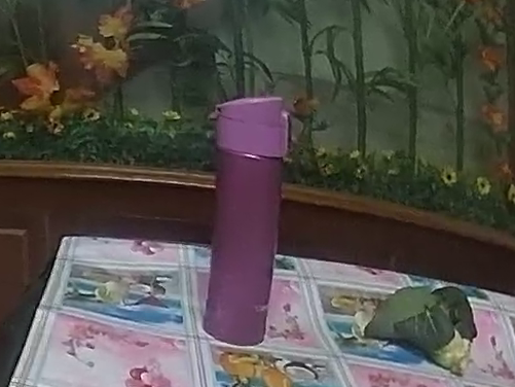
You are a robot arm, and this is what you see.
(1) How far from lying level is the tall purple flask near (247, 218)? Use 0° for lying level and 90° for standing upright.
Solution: 86°
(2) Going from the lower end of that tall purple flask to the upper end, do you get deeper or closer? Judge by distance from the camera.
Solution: Closer
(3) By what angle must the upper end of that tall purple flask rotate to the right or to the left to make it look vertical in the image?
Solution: Turn it left by 4°
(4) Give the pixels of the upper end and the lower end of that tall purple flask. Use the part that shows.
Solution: (250, 92) and (233, 343)
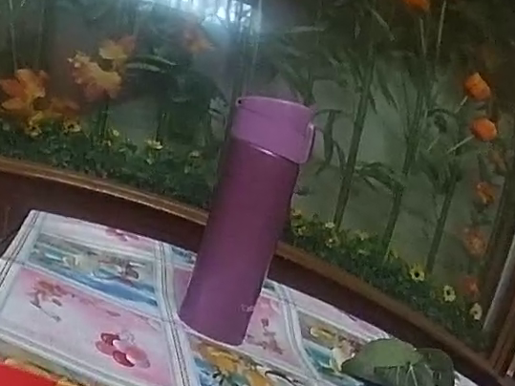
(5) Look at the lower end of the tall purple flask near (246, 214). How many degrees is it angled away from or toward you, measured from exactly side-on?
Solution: Away by 6°
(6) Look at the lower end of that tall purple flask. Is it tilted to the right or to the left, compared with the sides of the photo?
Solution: Left
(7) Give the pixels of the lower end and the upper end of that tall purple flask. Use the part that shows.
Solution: (205, 335) and (277, 93)
